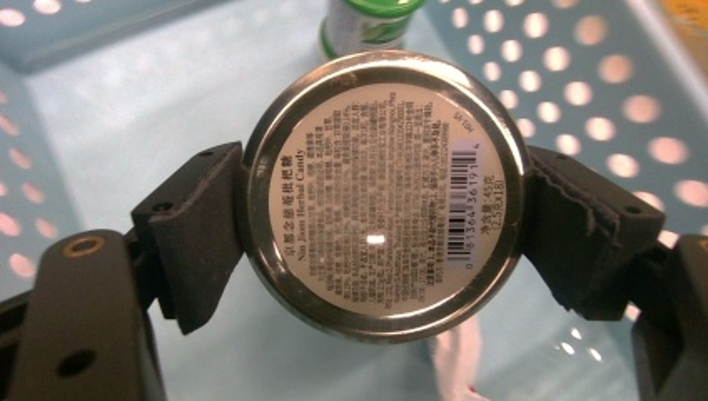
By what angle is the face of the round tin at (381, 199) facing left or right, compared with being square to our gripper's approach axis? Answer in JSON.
{"direction": "left", "degrees": 1}
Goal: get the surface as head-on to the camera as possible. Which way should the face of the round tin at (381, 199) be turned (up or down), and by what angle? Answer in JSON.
{"turn": "up", "degrees": 7}
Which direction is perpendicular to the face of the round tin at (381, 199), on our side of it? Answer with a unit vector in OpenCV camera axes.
x=-0.02, y=0.12, z=-0.99
